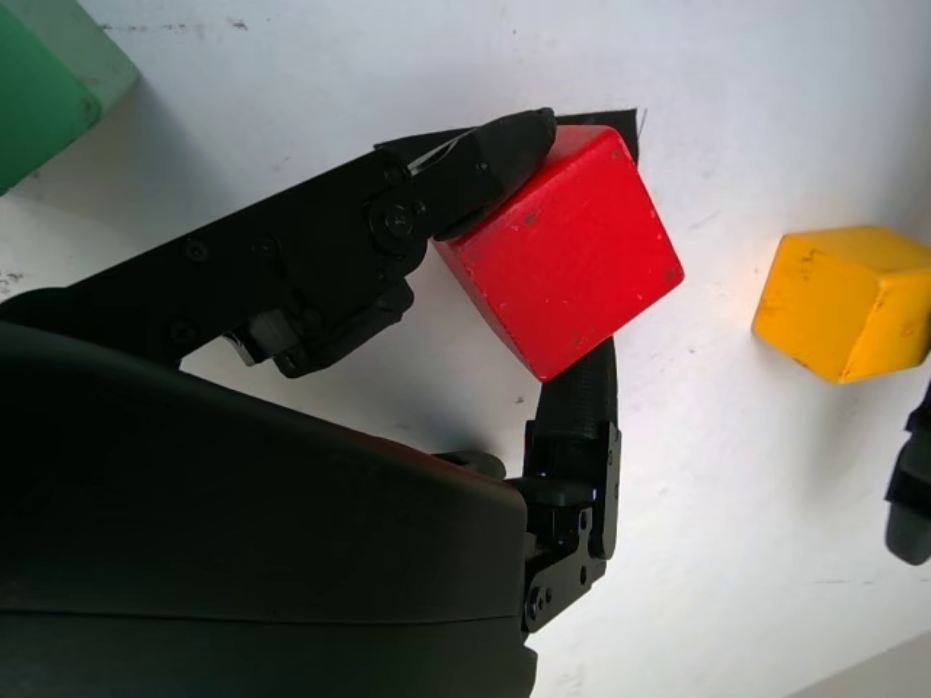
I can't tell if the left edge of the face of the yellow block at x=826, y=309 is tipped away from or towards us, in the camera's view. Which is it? Away from us
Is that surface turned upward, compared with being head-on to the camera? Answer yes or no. No
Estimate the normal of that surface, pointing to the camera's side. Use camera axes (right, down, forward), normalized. [-0.95, 0.20, -0.25]
